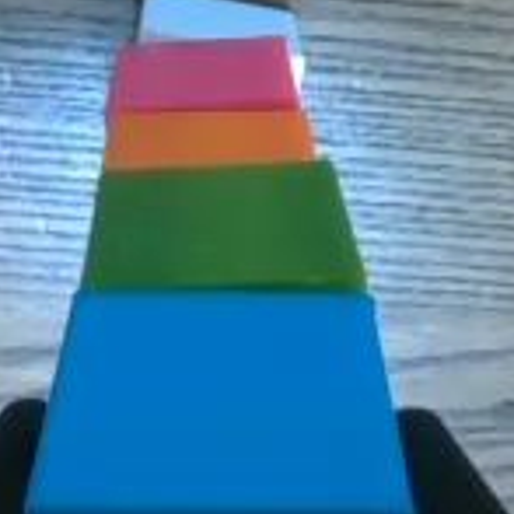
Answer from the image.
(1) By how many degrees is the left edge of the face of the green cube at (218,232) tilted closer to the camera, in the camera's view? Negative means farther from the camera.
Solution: 1
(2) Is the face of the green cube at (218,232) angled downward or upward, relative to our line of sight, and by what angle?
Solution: upward by 60 degrees
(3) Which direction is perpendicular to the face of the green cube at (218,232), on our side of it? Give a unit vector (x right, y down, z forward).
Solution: [0.03, -0.86, -0.52]
